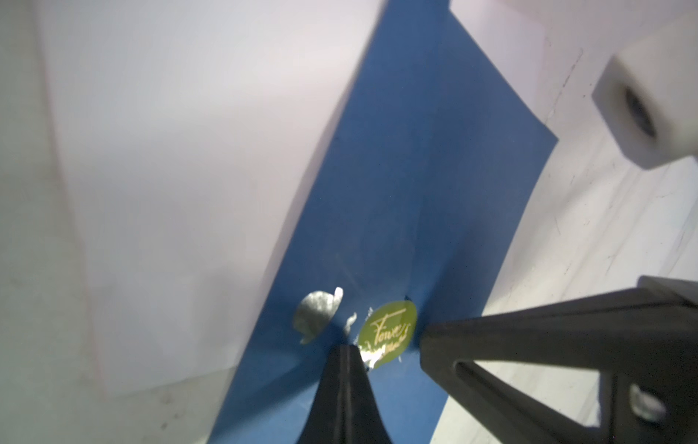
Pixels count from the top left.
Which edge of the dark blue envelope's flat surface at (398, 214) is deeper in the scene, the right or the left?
Right
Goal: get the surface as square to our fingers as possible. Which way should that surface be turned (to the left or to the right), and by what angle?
Turn it 25° left
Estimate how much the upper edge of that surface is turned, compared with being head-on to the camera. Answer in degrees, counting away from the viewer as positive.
-12
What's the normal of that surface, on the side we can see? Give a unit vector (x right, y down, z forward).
[0.42, 0.20, -0.89]
